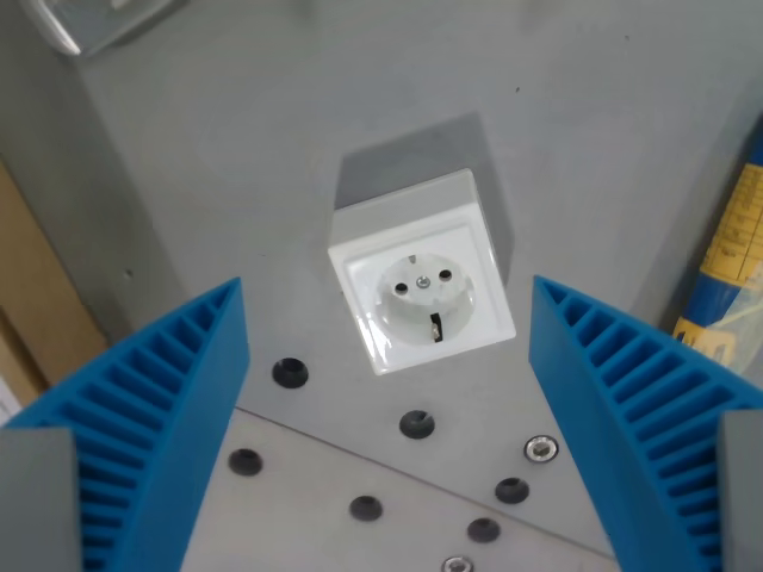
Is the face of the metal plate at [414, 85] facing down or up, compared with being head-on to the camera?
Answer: Down.
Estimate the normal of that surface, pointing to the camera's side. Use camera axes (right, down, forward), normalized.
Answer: [-0.02, 0.42, -0.91]
